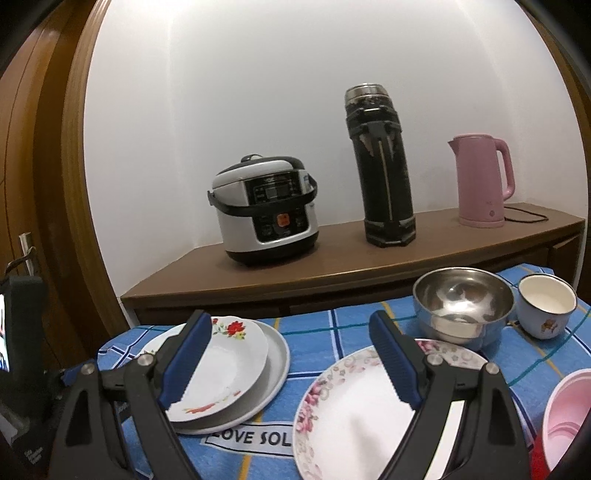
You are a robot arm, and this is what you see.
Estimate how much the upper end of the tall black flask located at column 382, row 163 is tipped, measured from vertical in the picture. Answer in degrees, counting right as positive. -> -9
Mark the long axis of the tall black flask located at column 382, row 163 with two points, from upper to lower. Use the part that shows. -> column 364, row 83 and column 391, row 246
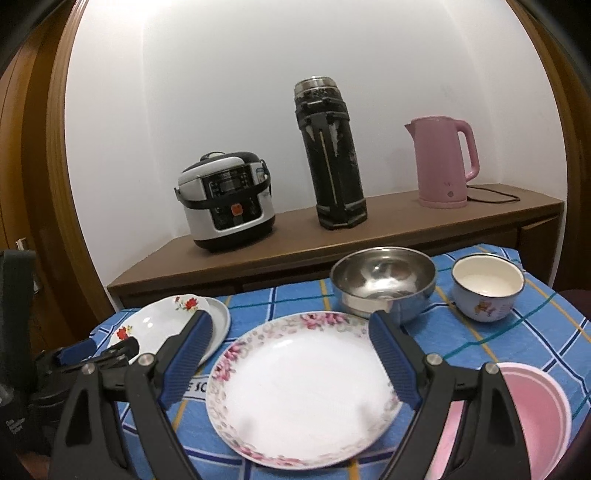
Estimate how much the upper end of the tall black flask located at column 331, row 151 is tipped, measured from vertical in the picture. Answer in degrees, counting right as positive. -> -14
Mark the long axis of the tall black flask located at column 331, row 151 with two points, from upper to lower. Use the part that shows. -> column 309, row 77 and column 347, row 228
